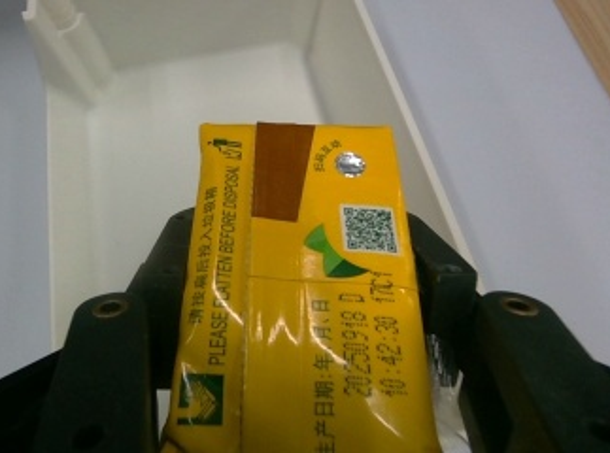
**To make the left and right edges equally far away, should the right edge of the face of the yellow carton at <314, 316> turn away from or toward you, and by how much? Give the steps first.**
Normal (right, down, forward): (0.09, -0.43, -0.90)
Result: Turn it 6 deg toward me

